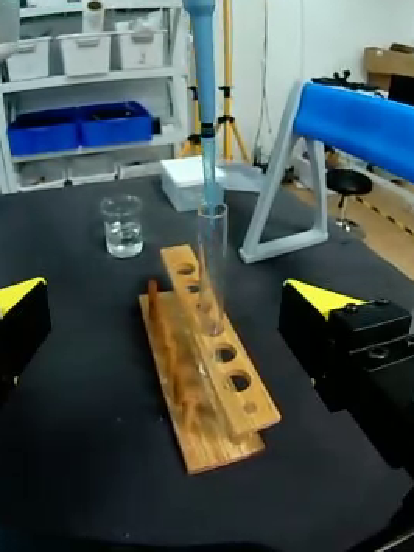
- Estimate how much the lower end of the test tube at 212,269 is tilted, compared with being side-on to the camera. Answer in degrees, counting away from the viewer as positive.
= 43
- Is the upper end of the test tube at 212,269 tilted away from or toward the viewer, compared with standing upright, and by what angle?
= 2° toward
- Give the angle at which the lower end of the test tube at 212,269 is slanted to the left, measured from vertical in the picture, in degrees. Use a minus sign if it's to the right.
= 0
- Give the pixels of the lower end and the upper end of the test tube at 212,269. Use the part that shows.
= 211,335 and 212,204
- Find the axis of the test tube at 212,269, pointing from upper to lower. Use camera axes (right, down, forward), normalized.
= (0.01, 0.74, 0.67)
